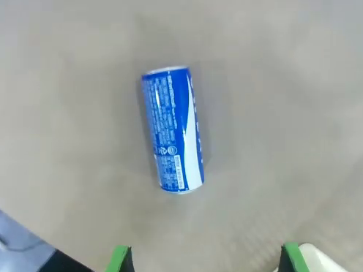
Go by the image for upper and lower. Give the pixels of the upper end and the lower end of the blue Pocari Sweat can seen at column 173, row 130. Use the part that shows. column 165, row 67 and column 181, row 193
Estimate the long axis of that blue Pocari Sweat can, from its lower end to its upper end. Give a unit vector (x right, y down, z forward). [-0.12, -0.97, -0.20]
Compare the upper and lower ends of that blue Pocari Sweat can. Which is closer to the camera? upper
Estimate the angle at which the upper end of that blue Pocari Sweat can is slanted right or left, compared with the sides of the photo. 7 deg left
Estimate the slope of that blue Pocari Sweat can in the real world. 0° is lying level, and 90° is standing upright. 1 deg
